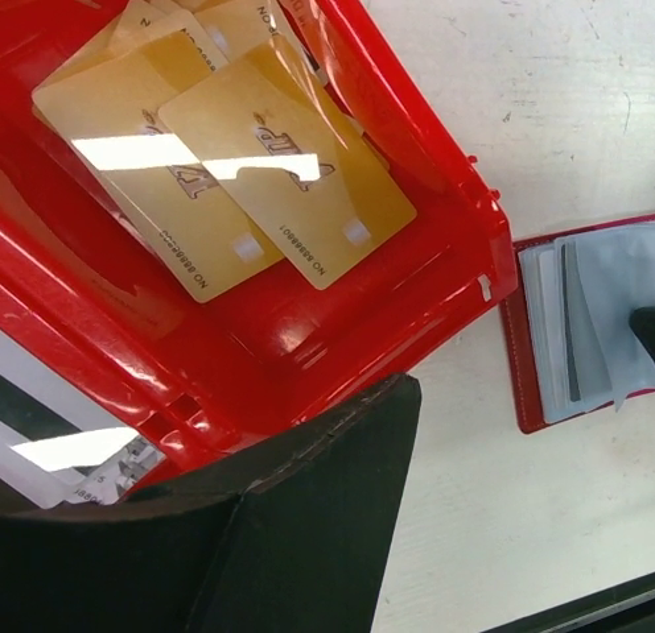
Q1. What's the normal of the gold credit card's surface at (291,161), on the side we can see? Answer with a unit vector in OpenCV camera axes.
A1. (0.08, 0.17, -0.98)

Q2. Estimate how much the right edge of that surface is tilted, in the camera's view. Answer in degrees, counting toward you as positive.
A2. -2

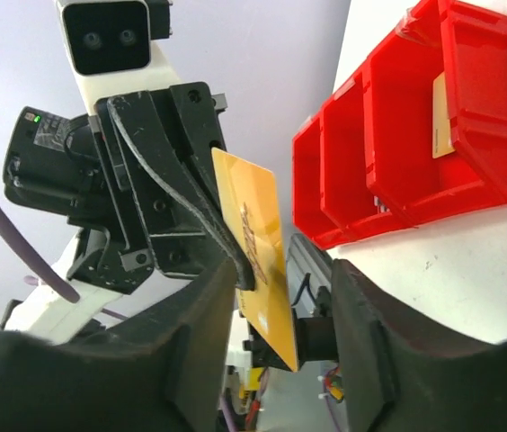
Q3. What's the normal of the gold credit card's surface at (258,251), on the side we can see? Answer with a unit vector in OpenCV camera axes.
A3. (-0.89, 0.28, -0.37)

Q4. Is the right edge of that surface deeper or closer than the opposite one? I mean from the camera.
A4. Closer

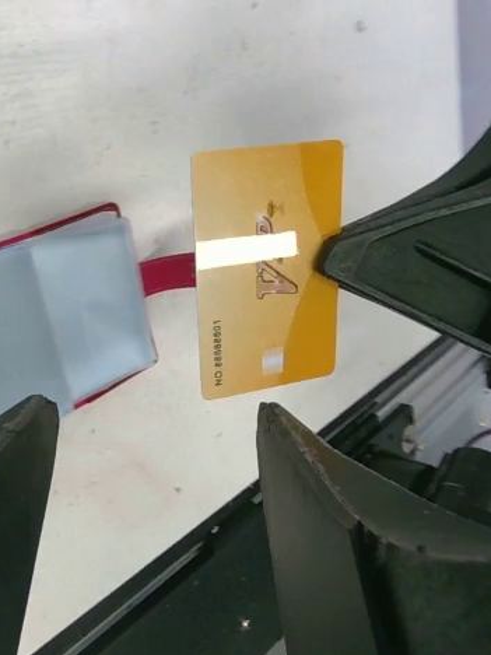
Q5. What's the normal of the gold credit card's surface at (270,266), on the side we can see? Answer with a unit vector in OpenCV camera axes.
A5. (0.41, 0.31, -0.86)

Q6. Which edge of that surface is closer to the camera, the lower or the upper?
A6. Upper

